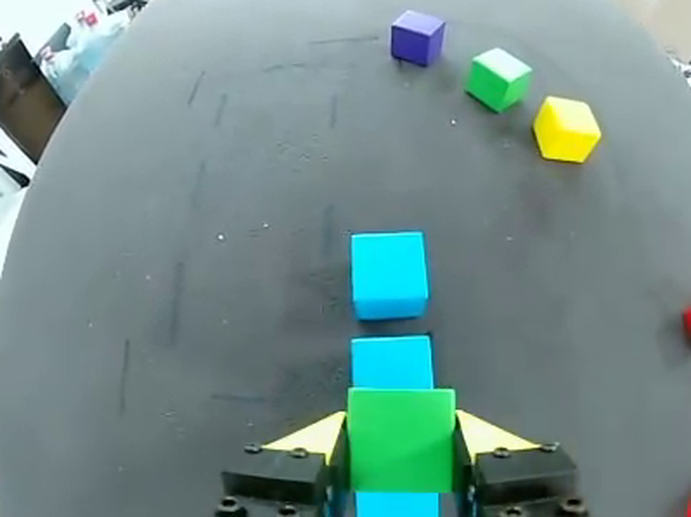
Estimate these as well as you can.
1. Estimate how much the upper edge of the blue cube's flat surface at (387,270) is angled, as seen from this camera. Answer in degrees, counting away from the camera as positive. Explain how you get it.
Normal (right, down, forward): [-0.10, -0.39, -0.92]
Result: 21
